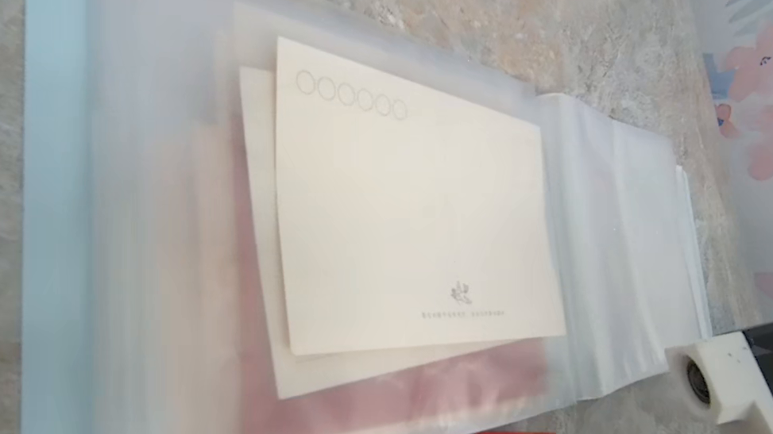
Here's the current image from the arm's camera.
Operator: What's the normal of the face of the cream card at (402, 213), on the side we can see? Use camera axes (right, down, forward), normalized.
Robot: x=0.65, y=-0.24, z=-0.72
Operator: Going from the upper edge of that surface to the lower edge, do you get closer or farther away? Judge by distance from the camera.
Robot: Closer.
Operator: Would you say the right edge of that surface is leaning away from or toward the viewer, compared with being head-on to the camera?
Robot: Away.
